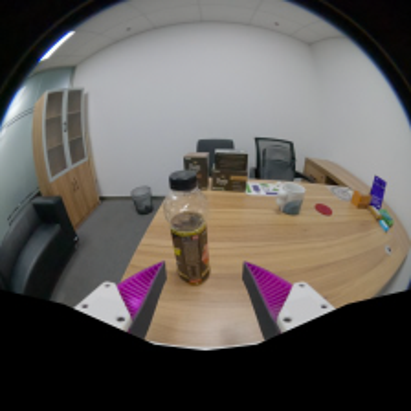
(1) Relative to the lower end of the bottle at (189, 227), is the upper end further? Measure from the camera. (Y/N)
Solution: N
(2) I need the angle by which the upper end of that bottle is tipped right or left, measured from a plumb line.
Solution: 1° left
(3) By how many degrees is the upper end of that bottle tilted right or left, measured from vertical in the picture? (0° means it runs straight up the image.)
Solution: 6° left
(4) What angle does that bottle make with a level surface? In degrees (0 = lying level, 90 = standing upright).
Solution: 87°
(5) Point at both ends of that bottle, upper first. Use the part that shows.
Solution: (183, 170) and (195, 284)
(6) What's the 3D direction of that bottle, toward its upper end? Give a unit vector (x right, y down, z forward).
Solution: (-0.03, -0.88, -0.47)
